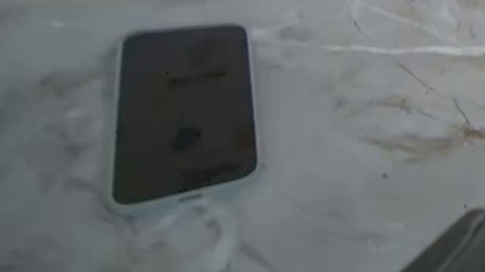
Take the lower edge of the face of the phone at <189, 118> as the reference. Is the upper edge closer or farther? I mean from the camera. Farther.
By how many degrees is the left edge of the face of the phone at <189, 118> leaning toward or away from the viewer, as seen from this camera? Away by 3°.
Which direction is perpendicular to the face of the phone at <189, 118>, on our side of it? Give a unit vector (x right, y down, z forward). x=-0.02, y=-0.58, z=-0.81
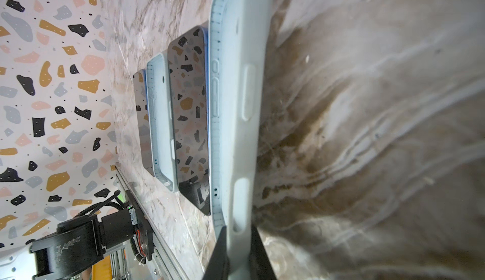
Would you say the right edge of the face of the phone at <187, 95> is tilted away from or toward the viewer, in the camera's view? Toward.
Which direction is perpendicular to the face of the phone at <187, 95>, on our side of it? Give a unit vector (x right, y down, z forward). x=-0.66, y=0.17, z=-0.73
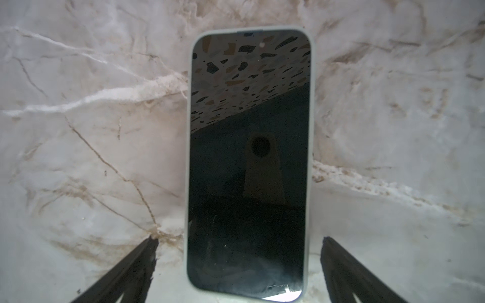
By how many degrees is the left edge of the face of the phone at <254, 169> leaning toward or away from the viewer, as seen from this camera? Away by 2°.
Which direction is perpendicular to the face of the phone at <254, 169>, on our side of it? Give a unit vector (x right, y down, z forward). x=-0.09, y=0.00, z=-1.00
